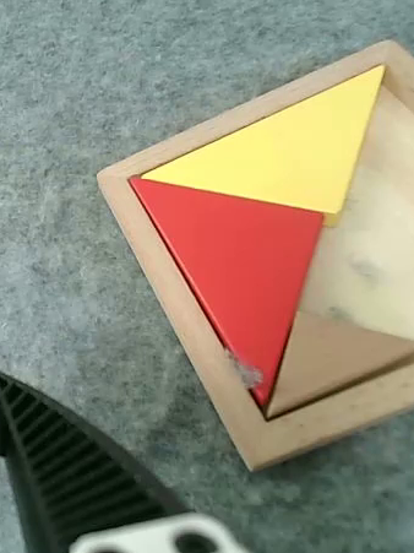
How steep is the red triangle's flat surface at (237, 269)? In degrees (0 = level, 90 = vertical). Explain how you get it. Normal (right, down, forward): (-0.03, -0.48, -0.88)
Up: (-0.03, -0.49, -0.87)
Result: 0 deg
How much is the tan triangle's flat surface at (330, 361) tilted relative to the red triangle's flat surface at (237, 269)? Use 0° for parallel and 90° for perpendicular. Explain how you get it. Normal (right, down, forward): (-0.01, -0.46, -0.89)
Other normal: (-0.03, -0.48, -0.88)
Result: 2 deg
